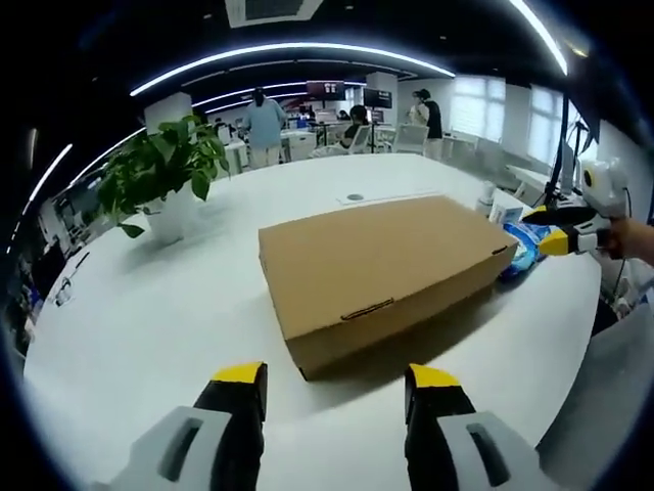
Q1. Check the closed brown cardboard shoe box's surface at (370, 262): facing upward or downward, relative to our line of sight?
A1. Upward.

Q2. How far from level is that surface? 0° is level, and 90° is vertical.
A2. 0 deg.

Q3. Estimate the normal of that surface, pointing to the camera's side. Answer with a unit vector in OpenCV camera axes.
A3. (-0.06, -0.82, -0.57)

